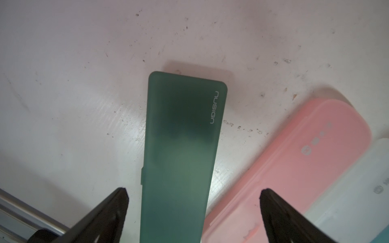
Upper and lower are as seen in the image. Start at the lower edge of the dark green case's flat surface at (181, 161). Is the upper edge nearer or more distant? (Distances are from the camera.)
Nearer.
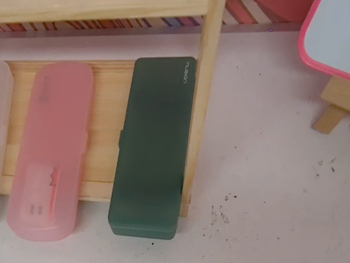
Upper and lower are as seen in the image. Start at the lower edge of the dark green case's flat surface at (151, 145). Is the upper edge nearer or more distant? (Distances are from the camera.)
More distant.
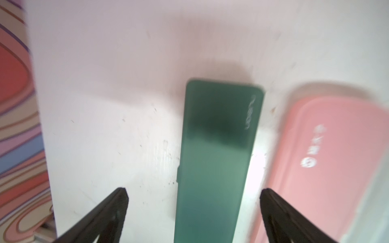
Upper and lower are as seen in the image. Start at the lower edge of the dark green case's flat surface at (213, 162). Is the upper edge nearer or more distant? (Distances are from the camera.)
Nearer.
